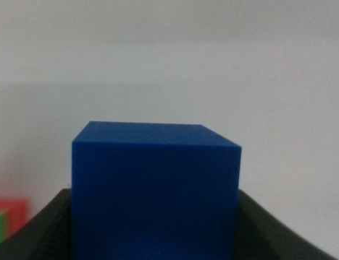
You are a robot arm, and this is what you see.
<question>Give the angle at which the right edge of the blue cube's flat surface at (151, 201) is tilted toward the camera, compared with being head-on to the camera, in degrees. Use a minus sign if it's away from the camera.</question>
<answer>-8</answer>
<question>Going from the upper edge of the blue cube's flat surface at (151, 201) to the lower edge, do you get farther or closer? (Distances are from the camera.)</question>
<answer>farther</answer>
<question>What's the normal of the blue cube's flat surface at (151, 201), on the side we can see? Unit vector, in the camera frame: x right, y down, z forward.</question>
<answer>(0.19, 0.10, -0.98)</answer>
